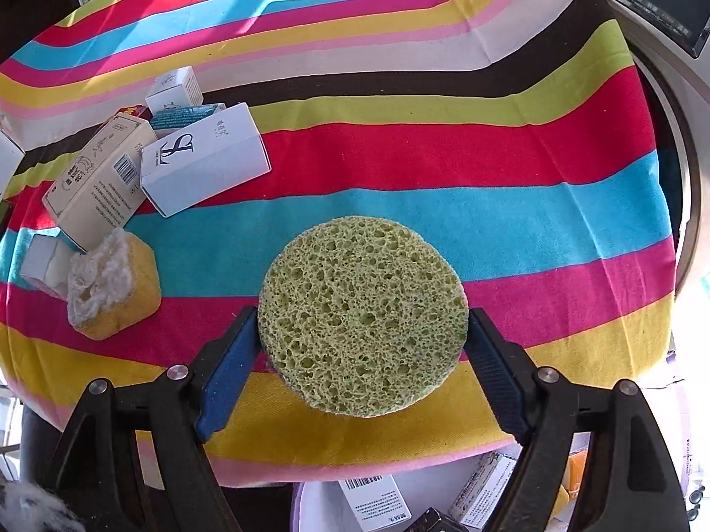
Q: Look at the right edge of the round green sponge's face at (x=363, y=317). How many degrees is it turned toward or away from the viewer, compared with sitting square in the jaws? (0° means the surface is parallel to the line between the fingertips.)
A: 0 deg
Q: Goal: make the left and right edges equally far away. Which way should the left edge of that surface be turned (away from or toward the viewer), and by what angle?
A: 0 deg
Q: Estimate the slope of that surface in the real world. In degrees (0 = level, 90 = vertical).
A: 2 deg
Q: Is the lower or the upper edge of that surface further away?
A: upper
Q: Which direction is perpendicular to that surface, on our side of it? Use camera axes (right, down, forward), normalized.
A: [-0.02, -0.40, -0.92]
